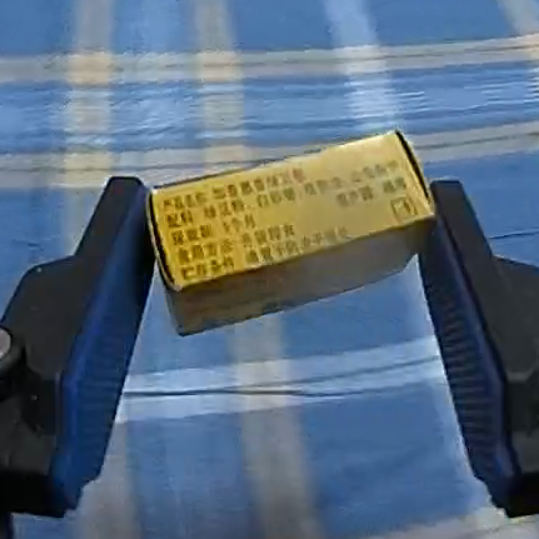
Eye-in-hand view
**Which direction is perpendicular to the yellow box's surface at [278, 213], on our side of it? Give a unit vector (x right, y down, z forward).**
(0.07, -0.40, -0.92)

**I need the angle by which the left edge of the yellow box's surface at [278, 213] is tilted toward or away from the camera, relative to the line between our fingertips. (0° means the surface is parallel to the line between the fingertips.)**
5° toward.

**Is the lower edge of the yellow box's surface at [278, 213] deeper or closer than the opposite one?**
Closer.

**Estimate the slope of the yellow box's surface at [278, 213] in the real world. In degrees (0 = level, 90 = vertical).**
6°.

